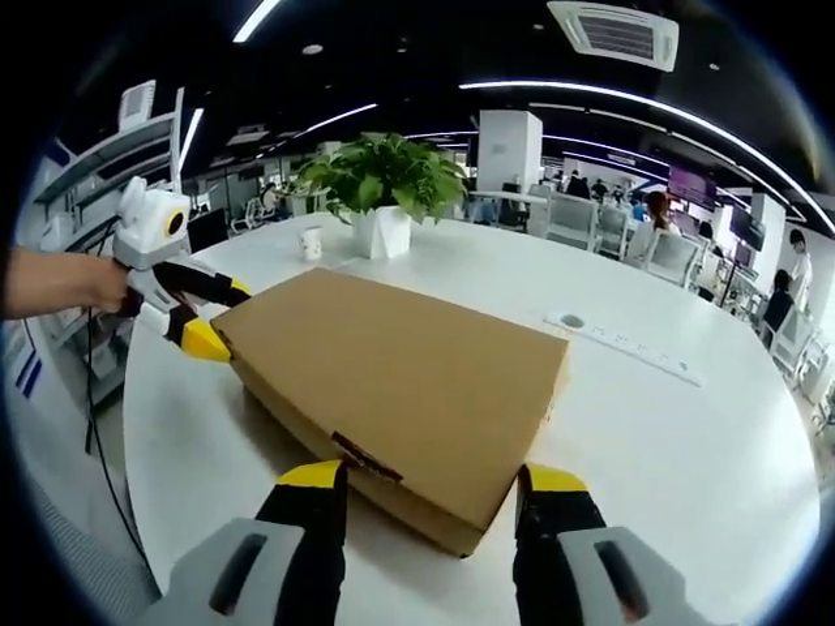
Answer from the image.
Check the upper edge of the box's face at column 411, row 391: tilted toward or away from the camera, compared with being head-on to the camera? Away.
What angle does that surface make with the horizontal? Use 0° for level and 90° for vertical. 2°.
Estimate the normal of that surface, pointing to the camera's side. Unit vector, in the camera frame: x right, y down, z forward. (-0.03, -0.87, -0.50)
